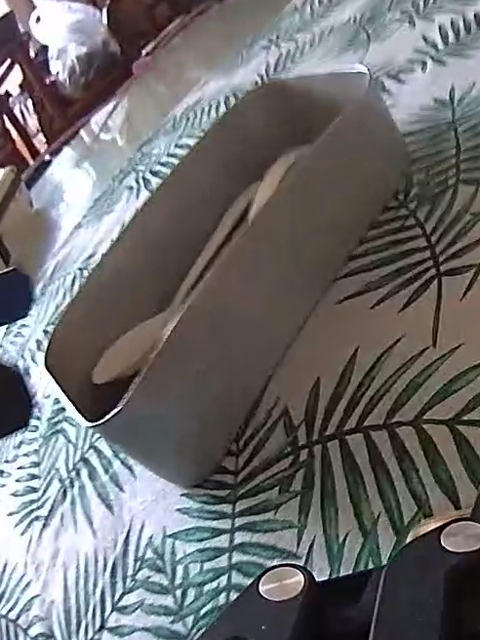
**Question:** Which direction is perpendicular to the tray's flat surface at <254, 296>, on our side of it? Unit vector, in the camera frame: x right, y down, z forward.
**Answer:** (0.54, 0.21, -0.81)

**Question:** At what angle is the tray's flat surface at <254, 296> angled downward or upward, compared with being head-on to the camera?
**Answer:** Downward by 13°.

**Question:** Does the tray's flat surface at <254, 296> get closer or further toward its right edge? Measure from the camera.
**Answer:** Further.

